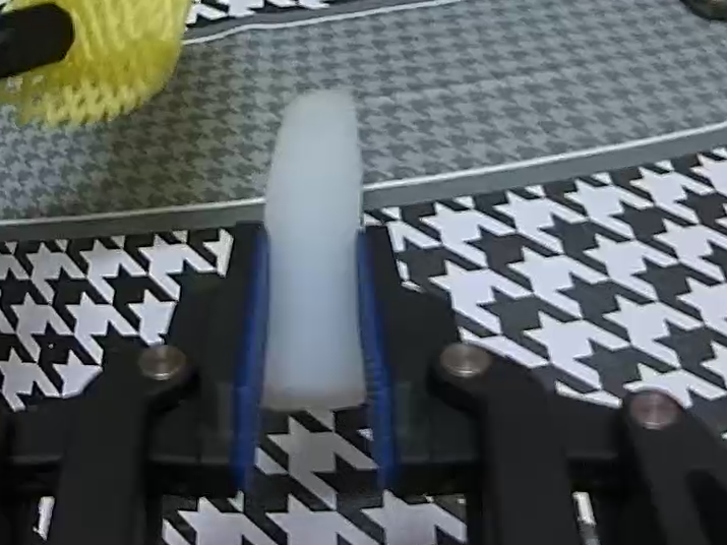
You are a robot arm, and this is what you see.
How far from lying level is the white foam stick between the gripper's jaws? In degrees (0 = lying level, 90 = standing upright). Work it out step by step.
Ends: lower 308,410; upper 320,90
Axis, upper to lower (right, down, forward): [0.01, 0.88, -0.47]
Up: [-0.12, -0.52, -0.85]
Result: 3 degrees
